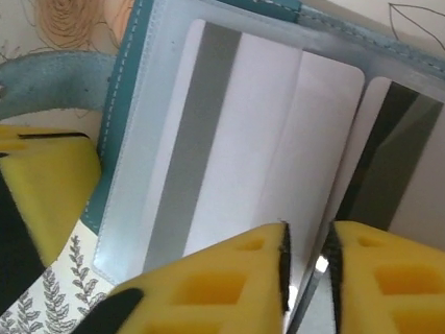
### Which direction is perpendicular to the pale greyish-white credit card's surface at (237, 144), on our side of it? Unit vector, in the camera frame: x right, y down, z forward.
[-0.55, 0.17, -0.82]

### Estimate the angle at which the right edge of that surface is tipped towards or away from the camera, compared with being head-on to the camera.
32° towards.

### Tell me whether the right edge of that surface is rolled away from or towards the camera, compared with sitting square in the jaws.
Towards.

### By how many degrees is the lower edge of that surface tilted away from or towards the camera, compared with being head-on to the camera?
8° away.

